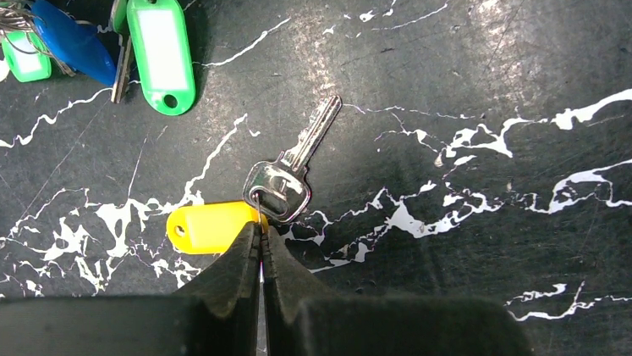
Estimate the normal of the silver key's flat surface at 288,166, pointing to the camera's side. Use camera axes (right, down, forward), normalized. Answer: (-0.23, 0.10, -0.97)
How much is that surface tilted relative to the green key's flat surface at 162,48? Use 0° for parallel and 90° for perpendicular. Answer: 29°
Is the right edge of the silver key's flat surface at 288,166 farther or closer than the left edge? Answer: Closer
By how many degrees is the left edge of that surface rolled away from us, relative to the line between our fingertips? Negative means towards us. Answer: 21
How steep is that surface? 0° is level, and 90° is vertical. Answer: 3°
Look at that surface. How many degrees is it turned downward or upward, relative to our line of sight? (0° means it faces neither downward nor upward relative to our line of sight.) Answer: Downward by 4°
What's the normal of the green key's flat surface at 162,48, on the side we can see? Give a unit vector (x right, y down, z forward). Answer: (0.08, 0.48, -0.87)
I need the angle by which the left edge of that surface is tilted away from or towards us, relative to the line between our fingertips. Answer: Away from us by 2°
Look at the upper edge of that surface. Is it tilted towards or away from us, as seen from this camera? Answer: Towards us
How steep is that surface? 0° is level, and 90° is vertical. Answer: 26°
